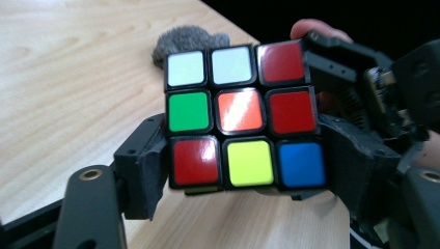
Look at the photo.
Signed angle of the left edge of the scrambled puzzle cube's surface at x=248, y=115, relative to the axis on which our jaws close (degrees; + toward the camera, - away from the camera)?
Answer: -5
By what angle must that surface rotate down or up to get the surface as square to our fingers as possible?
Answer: Turn it 26 deg down
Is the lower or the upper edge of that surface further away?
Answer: The upper edge
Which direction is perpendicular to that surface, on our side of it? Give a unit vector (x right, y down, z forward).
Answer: [-0.09, -0.13, -0.99]
